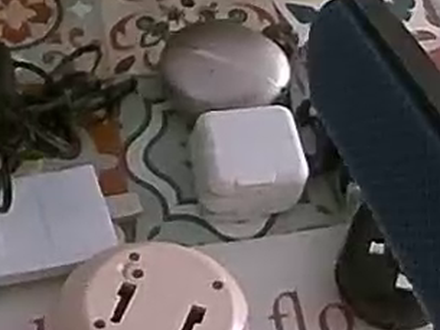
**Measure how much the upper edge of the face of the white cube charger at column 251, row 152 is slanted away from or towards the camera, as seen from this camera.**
37° away

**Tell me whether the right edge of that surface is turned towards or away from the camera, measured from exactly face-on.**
Away

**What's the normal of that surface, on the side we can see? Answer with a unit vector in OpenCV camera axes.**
x=0.17, y=-0.58, z=-0.79

